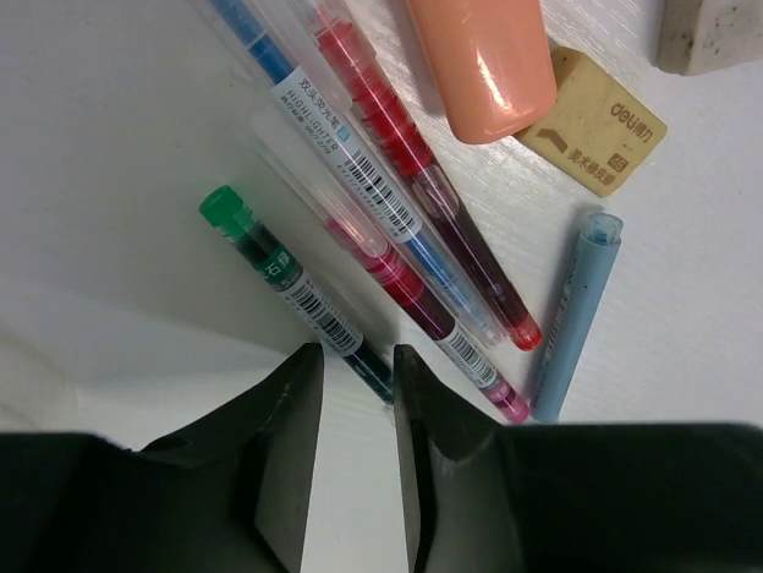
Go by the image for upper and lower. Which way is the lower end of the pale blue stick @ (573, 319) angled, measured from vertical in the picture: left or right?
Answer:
Left
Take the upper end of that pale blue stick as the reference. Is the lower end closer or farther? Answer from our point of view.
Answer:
Farther
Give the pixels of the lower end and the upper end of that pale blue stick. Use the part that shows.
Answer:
(538, 421) and (609, 213)
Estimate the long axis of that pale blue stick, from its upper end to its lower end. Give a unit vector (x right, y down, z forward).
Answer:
x=-0.02, y=0.81, z=0.59
